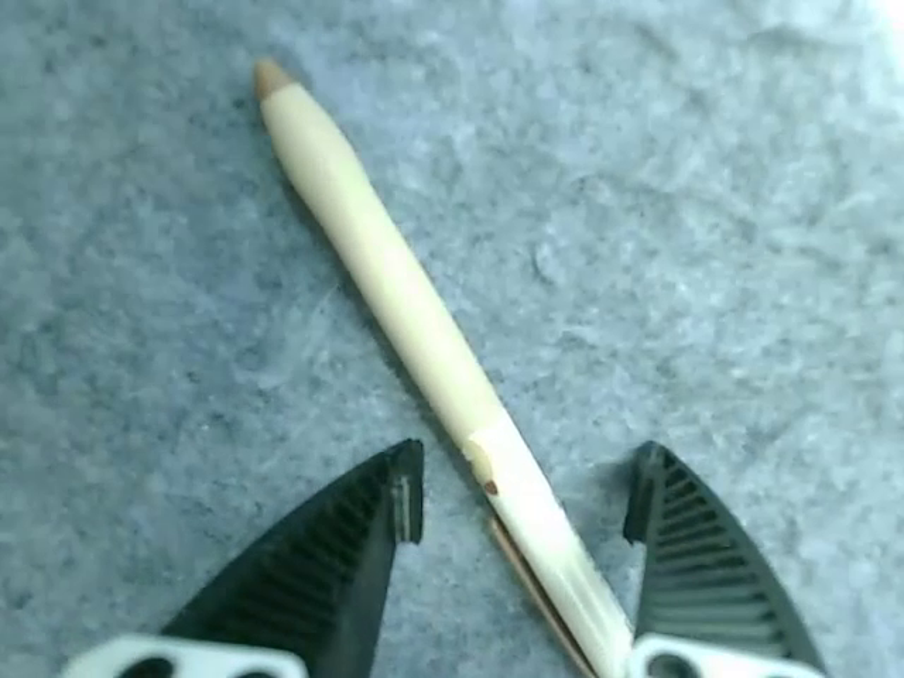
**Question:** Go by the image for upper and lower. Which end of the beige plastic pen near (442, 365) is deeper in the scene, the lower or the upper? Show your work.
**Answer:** Ends: lower (627, 673); upper (259, 62)
Axis, upper to lower (right, down, forward): x=0.50, y=0.85, z=0.16
Result: Lower

